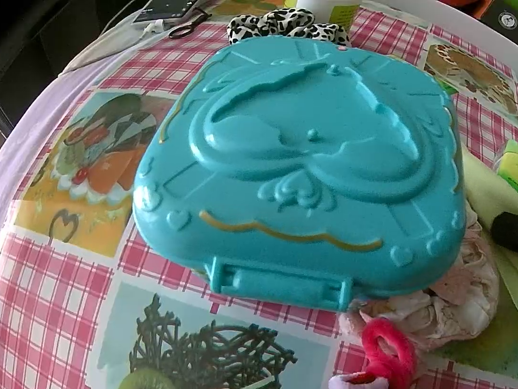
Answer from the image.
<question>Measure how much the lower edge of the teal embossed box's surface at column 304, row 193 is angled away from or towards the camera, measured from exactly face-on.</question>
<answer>towards the camera by 20 degrees</answer>
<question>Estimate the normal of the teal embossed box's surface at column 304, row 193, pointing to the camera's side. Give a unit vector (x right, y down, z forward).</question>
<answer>[-0.09, -0.34, -0.94]</answer>
